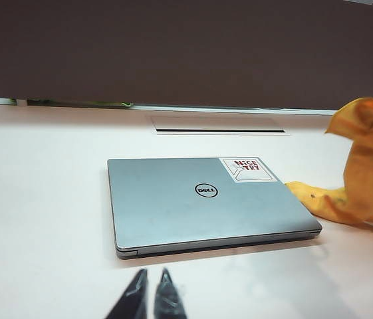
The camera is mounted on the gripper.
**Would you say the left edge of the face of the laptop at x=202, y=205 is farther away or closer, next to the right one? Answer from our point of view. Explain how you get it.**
Normal (right, down, forward): x=0.14, y=-0.85, z=-0.50
Result: Closer.

